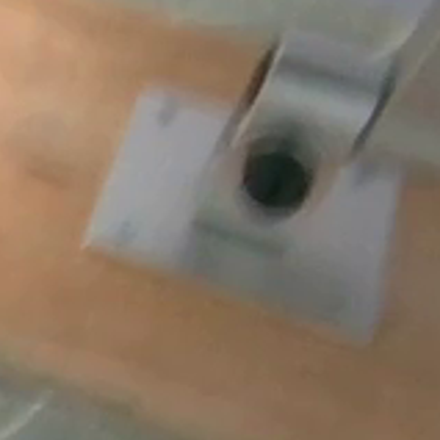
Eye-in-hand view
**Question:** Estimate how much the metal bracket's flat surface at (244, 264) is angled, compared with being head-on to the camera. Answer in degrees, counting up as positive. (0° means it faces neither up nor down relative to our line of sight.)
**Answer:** 44

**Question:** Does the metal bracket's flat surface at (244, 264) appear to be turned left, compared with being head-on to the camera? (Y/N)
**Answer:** N

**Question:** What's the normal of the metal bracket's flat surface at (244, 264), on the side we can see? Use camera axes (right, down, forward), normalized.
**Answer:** x=0.33, y=-0.68, z=-0.66

